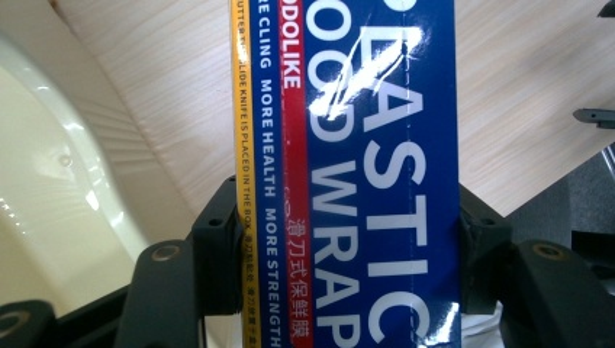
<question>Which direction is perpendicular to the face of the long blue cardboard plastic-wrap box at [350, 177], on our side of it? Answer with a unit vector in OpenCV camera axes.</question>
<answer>(0.02, 0.01, -1.00)</answer>
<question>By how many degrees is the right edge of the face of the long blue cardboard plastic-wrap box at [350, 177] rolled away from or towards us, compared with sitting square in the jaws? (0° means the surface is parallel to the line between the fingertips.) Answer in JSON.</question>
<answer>{"direction": "away", "degrees": 1}</answer>
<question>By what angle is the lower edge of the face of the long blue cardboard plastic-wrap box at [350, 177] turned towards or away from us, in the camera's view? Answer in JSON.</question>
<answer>{"direction": "away", "degrees": 1}</answer>
